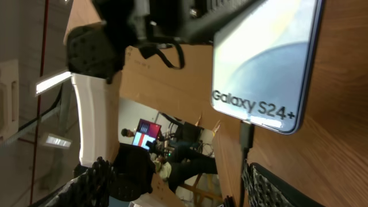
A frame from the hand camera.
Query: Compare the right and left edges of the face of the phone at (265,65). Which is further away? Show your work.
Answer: Normal (right, down, forward): (-0.76, 0.19, -0.62)
Result: The left edge.
